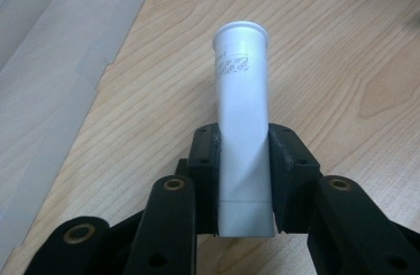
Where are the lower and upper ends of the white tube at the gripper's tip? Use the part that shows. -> (246,237) and (241,21)
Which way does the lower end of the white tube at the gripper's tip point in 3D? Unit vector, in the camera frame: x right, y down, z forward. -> [0.00, 0.98, -0.20]
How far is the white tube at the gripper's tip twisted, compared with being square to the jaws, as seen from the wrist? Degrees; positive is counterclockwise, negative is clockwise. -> 0
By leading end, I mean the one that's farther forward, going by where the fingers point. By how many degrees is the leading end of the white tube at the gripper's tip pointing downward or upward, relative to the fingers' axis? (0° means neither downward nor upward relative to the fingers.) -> 61° up
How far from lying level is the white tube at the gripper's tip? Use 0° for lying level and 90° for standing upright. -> 13°
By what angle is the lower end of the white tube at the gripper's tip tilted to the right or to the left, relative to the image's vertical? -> 2° right
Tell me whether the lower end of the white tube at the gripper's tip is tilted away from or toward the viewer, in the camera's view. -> toward
